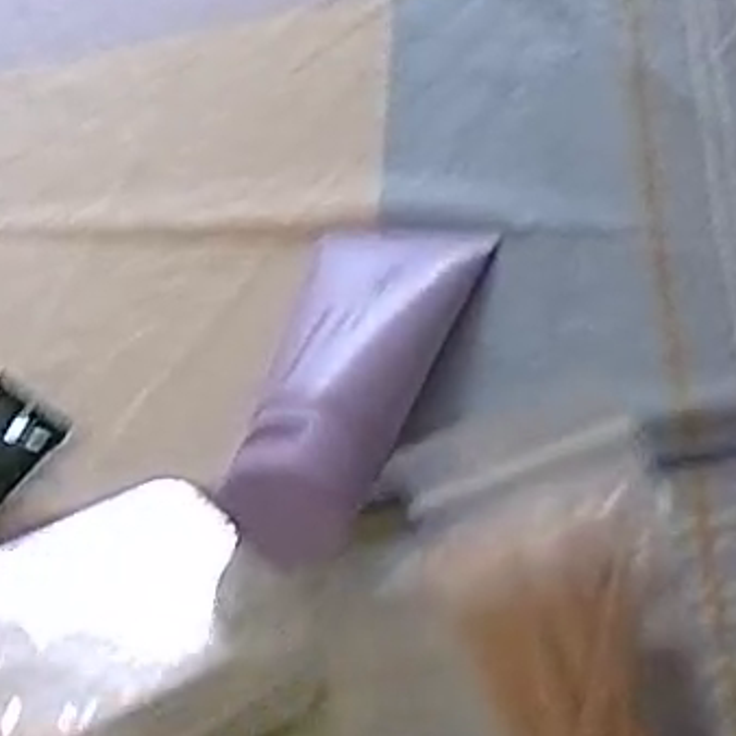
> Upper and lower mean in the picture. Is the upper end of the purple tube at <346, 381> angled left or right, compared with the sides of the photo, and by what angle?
25° right.
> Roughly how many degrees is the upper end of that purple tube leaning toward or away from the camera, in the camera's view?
53° away from the camera.
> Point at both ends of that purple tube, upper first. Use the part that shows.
<429, 203> and <266, 559>
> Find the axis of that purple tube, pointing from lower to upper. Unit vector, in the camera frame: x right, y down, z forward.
(0.25, -0.56, 0.79)
